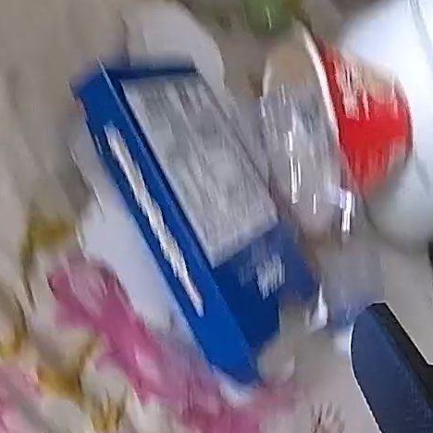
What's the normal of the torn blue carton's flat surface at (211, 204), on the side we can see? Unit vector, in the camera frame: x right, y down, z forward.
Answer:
x=0.74, y=-0.38, z=-0.56
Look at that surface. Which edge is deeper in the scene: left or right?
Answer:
the right edge
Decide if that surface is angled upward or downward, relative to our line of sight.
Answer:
upward
